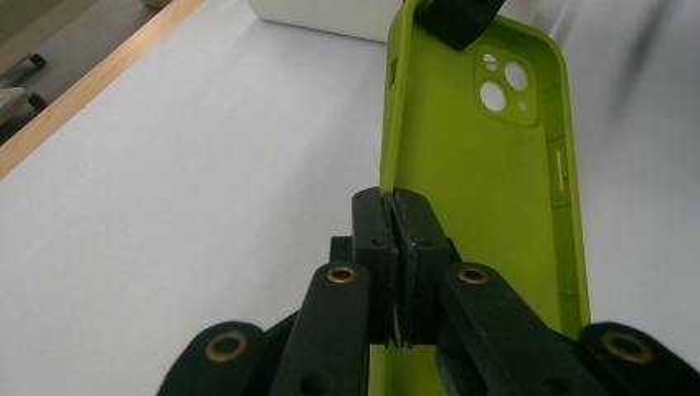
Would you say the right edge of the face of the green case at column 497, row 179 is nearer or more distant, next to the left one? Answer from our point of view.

More distant.

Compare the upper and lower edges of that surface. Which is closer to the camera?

The lower edge.

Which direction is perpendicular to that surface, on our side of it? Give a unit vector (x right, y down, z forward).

(0.24, -0.19, -0.95)

